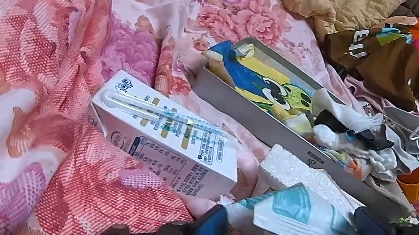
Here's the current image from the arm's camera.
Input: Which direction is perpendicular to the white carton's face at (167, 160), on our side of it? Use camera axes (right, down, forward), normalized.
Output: x=-0.02, y=0.36, z=-0.93
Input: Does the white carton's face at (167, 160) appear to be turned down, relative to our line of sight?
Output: Yes
